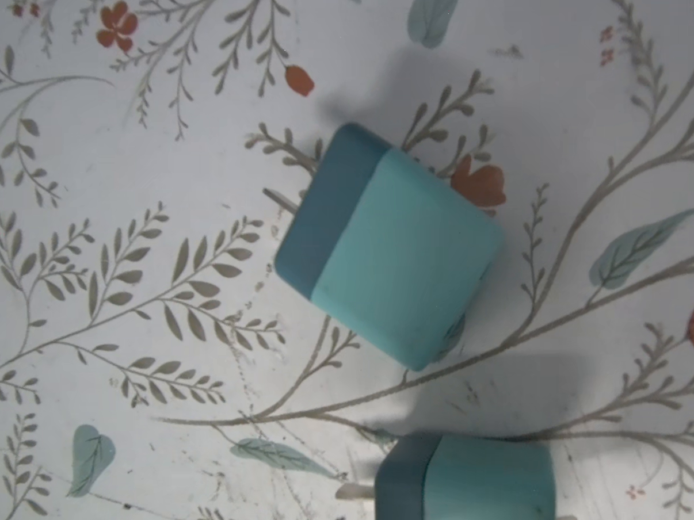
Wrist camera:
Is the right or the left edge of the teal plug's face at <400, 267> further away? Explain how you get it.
Normal (right, down, forward): x=-0.40, y=0.12, z=-0.91
Result: Left
